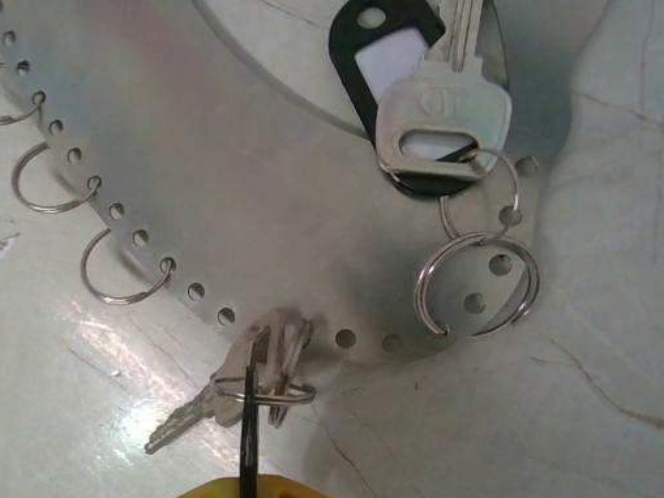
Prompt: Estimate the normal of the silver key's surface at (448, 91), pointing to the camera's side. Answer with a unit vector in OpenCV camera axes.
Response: [-0.12, -0.11, -0.99]

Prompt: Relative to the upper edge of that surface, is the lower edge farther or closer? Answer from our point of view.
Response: Closer.

